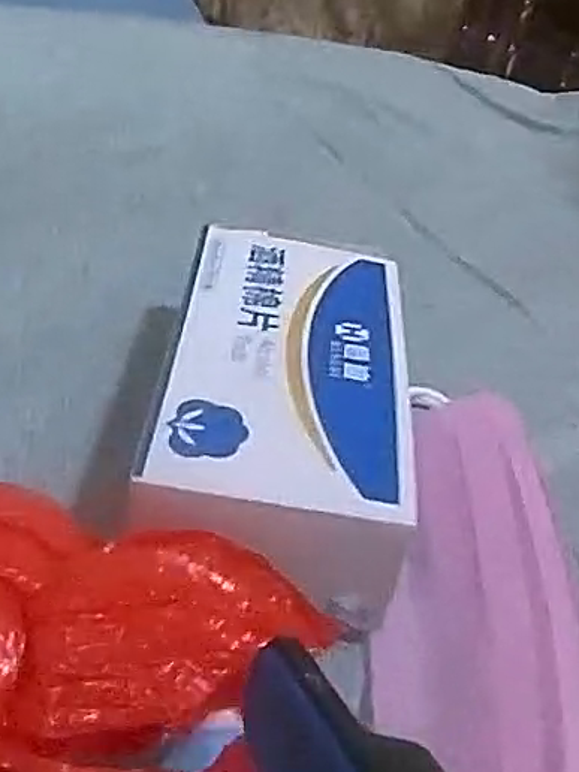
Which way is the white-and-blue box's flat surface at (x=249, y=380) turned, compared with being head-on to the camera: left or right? right
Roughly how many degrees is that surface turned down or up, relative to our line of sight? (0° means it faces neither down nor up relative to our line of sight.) 53° up
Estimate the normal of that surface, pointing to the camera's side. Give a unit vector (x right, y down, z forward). [0.17, -0.79, -0.59]
